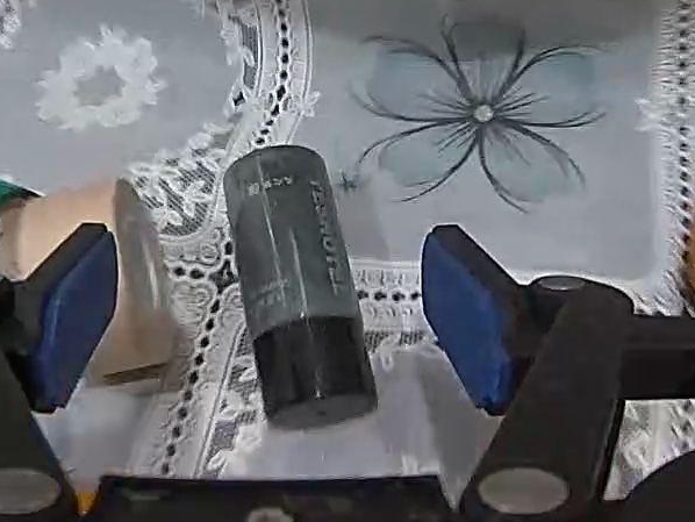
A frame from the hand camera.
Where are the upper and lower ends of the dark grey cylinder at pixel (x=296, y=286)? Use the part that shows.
(x=268, y=146) and (x=325, y=426)
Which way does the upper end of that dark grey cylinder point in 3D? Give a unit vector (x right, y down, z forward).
(-0.21, -0.90, 0.39)
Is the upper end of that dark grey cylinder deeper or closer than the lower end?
deeper
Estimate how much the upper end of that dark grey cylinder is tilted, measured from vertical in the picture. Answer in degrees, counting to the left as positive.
11
